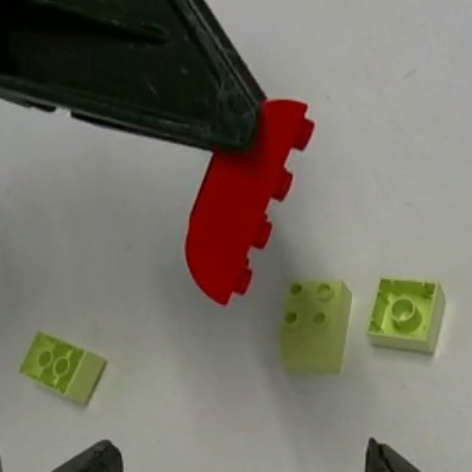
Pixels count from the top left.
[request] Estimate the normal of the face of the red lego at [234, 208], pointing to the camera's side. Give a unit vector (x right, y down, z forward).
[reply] [-0.18, 0.05, -0.98]
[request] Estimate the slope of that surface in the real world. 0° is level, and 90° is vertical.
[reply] 35°
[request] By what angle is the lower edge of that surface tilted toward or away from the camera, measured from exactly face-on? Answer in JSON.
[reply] {"direction": "none", "degrees": 0}
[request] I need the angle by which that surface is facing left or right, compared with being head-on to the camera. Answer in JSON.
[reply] {"direction": "left", "degrees": 11}
